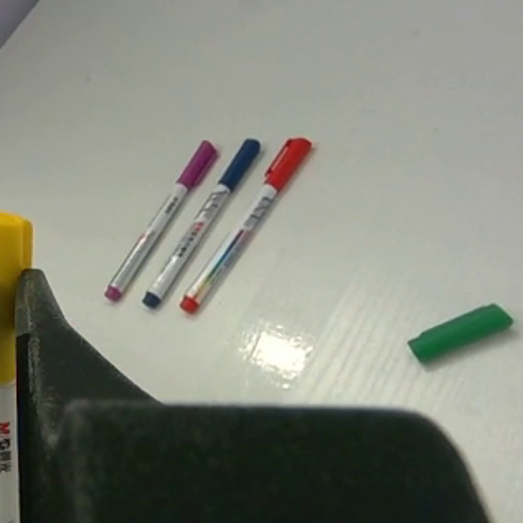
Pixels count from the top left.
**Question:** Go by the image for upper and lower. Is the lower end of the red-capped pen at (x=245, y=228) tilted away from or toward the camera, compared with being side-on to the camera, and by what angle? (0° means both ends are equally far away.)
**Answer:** Toward by 22°.

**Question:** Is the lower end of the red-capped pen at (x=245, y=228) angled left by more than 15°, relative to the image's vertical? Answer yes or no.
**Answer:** Yes.

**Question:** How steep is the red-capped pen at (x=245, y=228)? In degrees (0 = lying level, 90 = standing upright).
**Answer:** 0°.

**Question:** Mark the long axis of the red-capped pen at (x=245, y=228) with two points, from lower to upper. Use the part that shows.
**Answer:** (x=187, y=313) and (x=305, y=138)

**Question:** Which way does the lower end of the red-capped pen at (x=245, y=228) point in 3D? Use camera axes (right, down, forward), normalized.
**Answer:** (-0.50, 0.80, -0.34)

